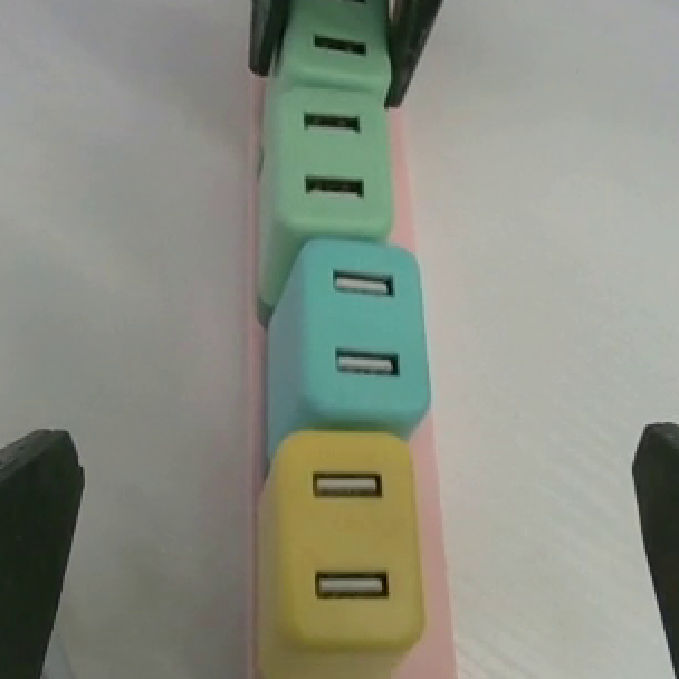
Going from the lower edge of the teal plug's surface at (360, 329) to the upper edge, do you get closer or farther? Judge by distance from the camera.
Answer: farther
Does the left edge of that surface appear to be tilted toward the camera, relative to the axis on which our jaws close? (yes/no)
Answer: yes
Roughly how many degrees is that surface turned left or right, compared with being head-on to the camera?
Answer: right by 13 degrees
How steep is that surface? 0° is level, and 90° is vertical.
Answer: 3 degrees
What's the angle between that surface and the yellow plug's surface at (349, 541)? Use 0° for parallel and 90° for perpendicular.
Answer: 3 degrees
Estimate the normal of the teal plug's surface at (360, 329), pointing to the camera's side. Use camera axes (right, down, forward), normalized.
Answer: x=0.18, y=-0.47, z=-0.86
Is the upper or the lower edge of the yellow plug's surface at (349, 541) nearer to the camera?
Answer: the lower edge
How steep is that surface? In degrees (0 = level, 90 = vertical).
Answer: 3 degrees
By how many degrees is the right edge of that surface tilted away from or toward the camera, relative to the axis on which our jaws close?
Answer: away from the camera by 10 degrees
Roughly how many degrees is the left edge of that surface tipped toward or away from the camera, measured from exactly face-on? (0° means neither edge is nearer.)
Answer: toward the camera by 9 degrees
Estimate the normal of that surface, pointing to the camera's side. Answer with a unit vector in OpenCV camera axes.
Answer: x=0.15, y=-0.46, z=-0.88
